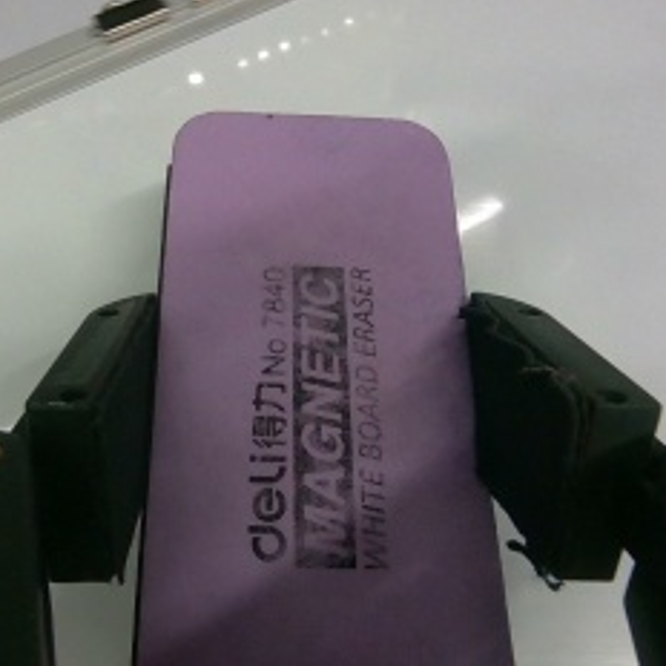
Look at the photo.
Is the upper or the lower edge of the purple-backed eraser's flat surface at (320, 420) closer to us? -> lower
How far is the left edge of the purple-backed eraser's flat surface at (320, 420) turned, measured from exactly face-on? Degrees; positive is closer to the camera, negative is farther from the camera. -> 8
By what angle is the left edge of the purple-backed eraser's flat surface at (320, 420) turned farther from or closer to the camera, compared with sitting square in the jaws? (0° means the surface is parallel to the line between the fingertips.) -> 2 deg closer
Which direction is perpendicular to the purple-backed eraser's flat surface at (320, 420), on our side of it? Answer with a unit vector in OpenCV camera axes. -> [0.16, -0.37, -0.91]
